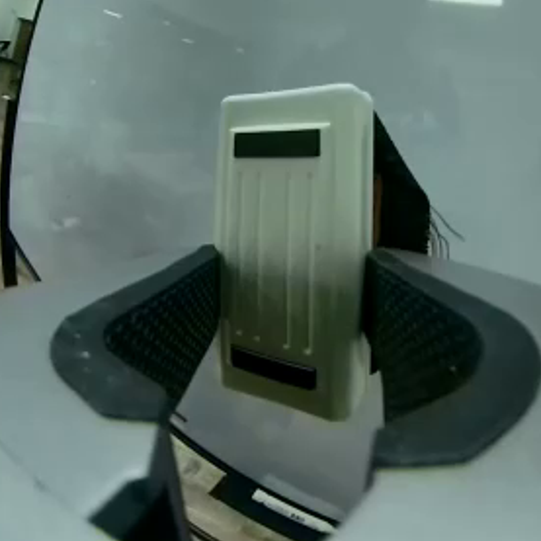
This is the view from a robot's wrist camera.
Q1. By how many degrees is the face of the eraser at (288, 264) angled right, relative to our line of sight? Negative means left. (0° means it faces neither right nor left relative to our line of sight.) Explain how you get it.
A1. Normal (right, down, forward): [-0.39, 0.31, -0.87]
Result: -21

